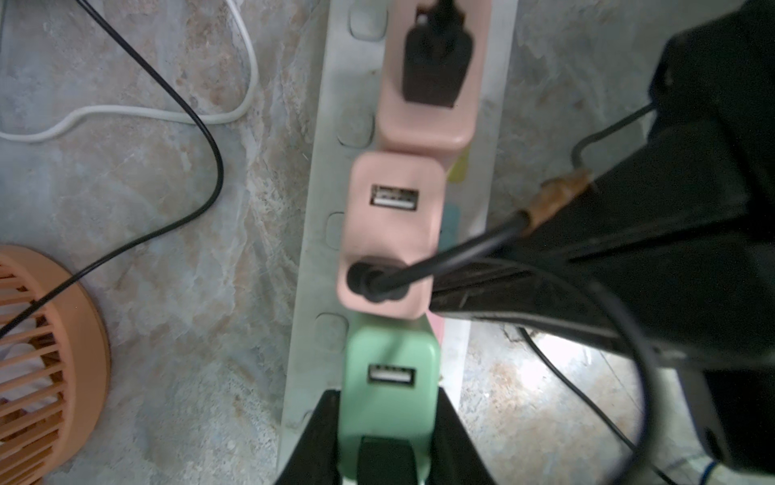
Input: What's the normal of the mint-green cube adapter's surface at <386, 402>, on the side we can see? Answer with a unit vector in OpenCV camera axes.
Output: x=0.01, y=0.05, z=-1.00
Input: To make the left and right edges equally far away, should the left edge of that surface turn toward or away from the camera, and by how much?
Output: 0 degrees
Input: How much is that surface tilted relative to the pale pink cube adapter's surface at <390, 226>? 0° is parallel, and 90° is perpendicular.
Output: 3 degrees
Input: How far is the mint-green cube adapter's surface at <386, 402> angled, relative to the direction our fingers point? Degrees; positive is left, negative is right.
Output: 0
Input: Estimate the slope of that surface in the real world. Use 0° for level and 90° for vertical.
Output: 4 degrees
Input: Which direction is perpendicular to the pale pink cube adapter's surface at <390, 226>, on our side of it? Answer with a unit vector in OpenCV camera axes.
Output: x=-0.04, y=0.02, z=-1.00
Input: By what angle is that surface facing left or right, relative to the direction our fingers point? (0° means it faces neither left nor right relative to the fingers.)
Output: 3 degrees left
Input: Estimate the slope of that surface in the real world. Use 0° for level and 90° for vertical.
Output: 2 degrees
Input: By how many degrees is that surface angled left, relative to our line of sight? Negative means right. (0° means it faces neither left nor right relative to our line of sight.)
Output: 2
